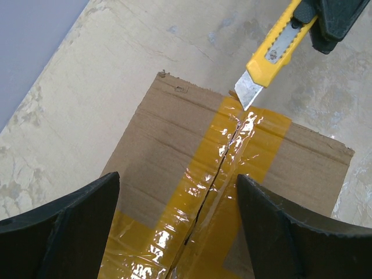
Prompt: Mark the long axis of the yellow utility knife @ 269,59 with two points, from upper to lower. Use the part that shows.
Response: 308,4 and 237,105

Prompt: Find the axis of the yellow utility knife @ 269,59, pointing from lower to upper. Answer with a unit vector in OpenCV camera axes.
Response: (0.57, -0.82, 0.00)

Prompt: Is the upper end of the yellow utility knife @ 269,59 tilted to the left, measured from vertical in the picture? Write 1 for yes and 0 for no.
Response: 0

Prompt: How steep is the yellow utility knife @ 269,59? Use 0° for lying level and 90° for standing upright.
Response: 6 deg

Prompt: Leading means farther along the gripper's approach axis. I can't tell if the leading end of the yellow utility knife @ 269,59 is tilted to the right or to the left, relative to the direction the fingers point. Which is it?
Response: right

